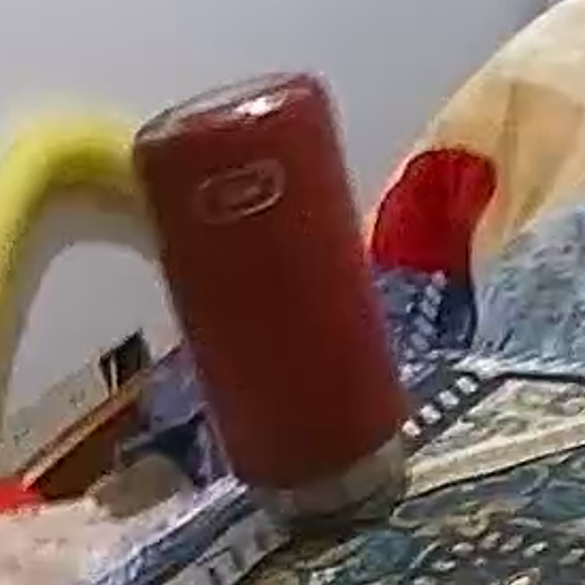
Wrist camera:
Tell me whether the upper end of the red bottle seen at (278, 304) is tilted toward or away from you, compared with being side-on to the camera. toward
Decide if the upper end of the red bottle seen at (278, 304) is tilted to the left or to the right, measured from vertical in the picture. left
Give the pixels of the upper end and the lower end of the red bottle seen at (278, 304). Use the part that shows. (217, 91) and (352, 515)
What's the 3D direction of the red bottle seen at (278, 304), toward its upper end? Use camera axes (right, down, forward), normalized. (-0.32, -0.91, -0.27)
